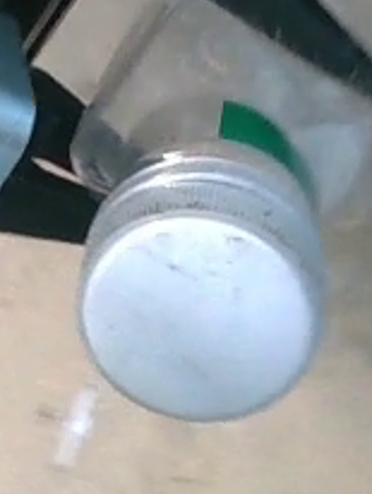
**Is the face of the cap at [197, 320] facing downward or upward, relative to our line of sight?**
down

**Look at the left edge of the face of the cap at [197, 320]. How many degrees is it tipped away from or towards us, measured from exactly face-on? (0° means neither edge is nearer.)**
away by 8°

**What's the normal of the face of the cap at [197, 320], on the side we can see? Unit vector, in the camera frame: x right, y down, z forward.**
x=-0.12, y=0.47, z=-0.87

